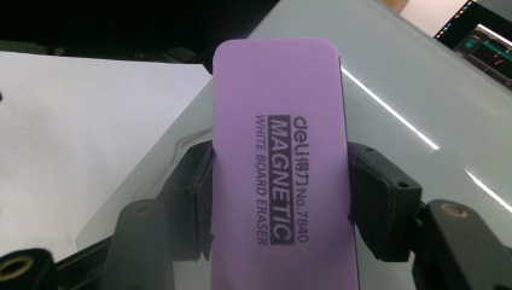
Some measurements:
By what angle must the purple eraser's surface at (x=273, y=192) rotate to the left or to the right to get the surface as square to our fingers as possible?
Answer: turn it 4° right
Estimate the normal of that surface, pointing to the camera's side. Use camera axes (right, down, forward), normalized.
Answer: [-0.05, -0.18, -0.98]
